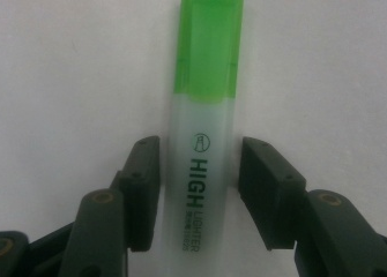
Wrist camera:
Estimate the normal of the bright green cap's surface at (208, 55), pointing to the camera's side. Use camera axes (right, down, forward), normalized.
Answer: [0.06, 0.13, -0.99]
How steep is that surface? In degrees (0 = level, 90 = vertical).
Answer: 1°
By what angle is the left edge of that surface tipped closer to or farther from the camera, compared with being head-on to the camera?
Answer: closer by 7°
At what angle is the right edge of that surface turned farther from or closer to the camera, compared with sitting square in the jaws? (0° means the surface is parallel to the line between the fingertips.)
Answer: closer by 1°
